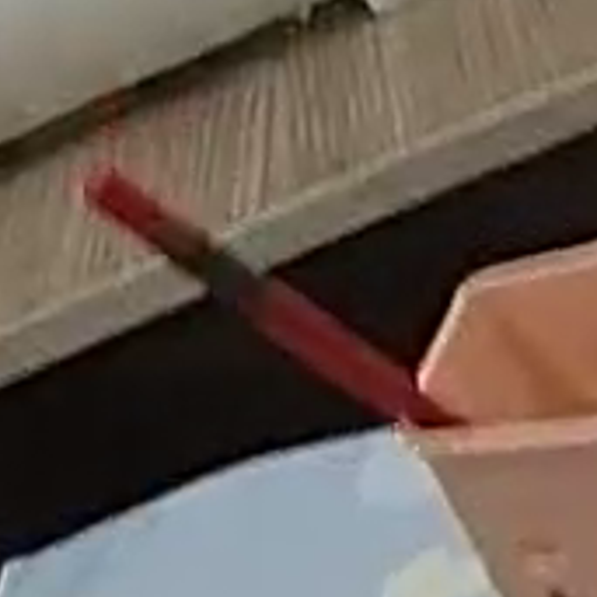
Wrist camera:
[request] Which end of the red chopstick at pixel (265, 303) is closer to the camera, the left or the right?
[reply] left
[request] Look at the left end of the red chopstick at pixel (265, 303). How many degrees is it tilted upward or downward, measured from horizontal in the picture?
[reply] 35 degrees up
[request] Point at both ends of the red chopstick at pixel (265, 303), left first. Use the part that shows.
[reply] (85, 172) and (449, 432)
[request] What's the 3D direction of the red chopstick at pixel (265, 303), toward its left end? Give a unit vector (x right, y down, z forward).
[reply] x=-0.75, y=-0.52, z=-0.41
